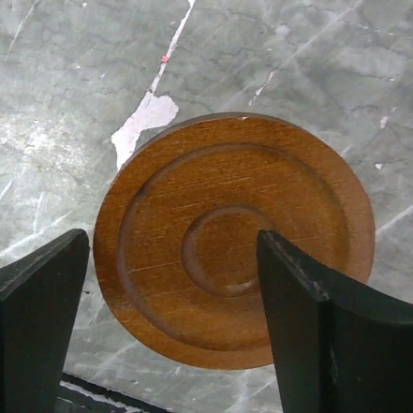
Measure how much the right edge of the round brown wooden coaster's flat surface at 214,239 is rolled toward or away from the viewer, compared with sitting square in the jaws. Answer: 1° away
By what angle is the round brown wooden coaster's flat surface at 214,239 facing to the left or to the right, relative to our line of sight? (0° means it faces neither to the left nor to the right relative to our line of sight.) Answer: 5° right
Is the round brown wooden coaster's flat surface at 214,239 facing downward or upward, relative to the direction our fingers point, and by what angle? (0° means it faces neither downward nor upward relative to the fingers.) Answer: 31° up
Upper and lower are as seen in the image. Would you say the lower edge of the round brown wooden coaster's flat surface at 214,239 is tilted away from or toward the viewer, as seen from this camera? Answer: Away
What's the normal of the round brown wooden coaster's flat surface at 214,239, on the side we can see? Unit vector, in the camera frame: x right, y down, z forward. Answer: [0.06, 0.36, -0.93]
